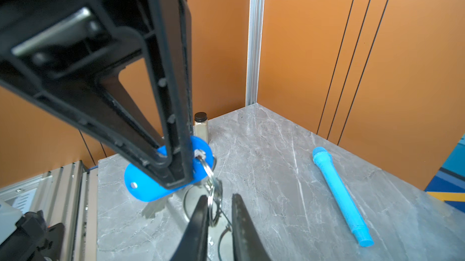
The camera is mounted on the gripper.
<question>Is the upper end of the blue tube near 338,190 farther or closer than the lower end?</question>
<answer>farther</answer>
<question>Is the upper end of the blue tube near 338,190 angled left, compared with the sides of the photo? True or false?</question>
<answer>true</answer>
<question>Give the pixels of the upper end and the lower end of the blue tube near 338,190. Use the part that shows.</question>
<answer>316,147 and 368,246</answer>
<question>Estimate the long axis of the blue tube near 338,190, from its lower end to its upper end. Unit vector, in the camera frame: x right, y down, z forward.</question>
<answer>[0.04, -0.62, 0.78]</answer>
